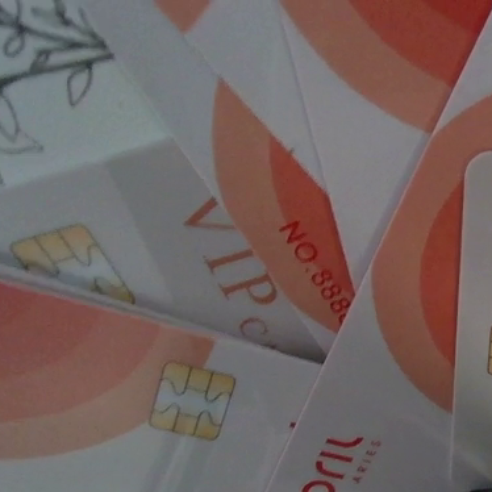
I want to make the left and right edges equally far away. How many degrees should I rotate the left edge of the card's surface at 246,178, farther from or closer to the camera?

turn it 13 degrees closer to the camera

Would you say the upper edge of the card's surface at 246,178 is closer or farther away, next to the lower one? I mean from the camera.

closer

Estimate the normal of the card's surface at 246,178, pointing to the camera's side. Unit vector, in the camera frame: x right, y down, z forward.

(-0.21, 0.35, -0.91)

